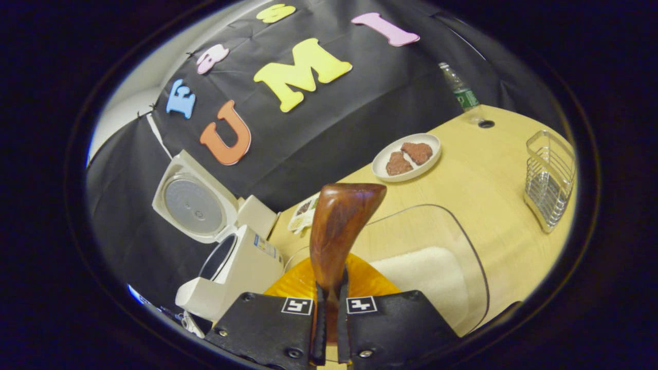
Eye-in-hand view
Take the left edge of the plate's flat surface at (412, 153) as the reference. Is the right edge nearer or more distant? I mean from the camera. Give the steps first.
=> Normal (right, down, forward): x=-0.61, y=-0.68, z=-0.41
Result: nearer
